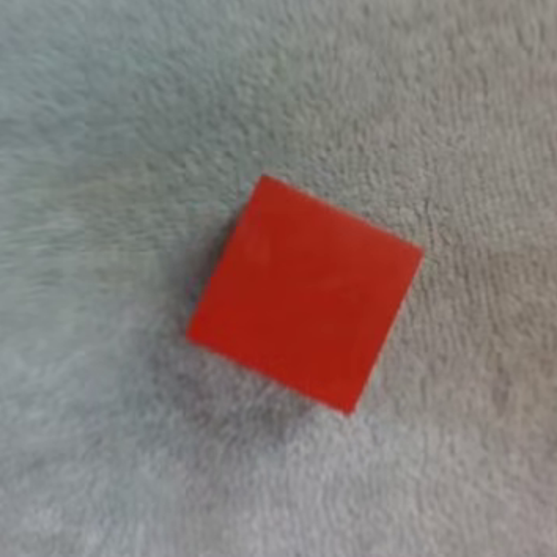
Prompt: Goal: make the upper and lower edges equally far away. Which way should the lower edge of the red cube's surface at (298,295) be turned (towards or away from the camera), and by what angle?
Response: Turn it 5 deg away from the camera.

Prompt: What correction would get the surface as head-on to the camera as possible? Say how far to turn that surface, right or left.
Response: Turn it 6 deg left.

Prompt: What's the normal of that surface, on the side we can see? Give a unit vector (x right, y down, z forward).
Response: x=0.09, y=-0.11, z=-0.99

